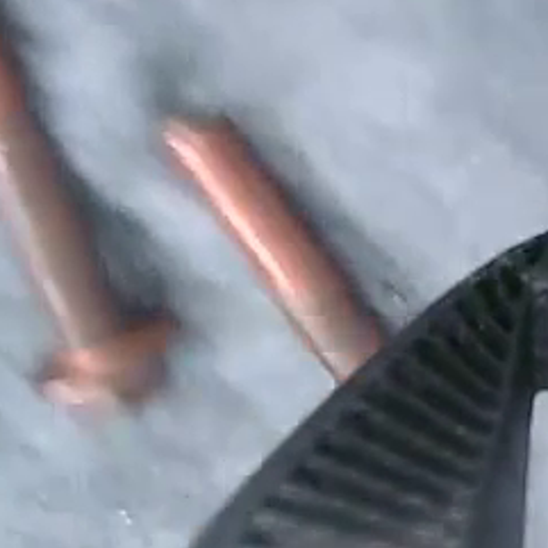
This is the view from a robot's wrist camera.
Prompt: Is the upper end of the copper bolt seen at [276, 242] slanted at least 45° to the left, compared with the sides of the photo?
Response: No.

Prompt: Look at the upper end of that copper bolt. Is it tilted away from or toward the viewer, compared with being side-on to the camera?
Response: Toward.

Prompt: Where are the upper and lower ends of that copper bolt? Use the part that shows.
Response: [184, 114] and [364, 365]

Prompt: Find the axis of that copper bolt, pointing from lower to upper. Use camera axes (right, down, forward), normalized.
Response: (-0.54, -0.78, -0.31)

